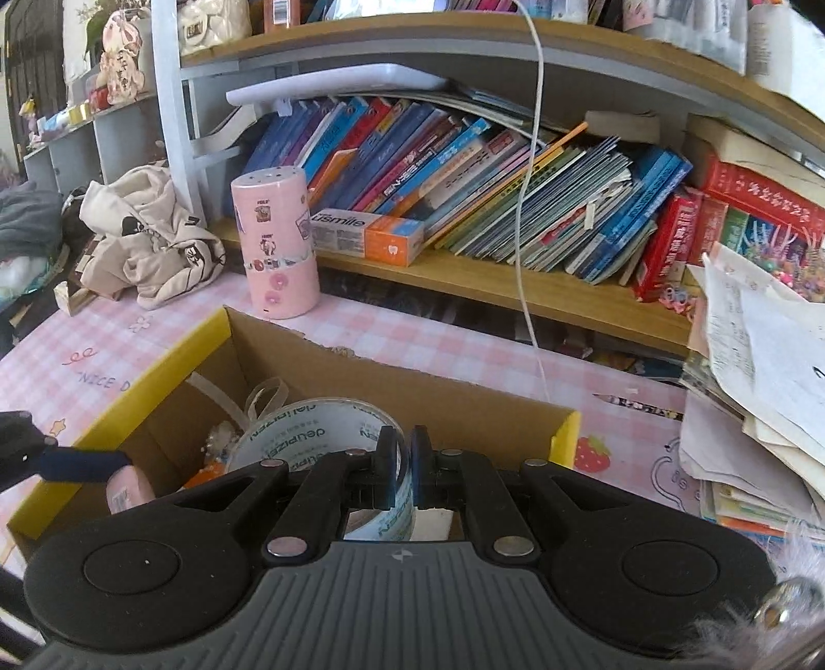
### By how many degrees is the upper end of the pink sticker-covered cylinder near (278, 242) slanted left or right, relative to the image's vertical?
Left by 10°.

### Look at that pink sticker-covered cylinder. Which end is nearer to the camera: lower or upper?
The upper end.

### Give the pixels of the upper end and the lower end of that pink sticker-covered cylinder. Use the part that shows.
(267, 168) and (292, 317)

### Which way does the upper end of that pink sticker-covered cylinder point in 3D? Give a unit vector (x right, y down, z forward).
x=0.00, y=-0.80, z=-0.60

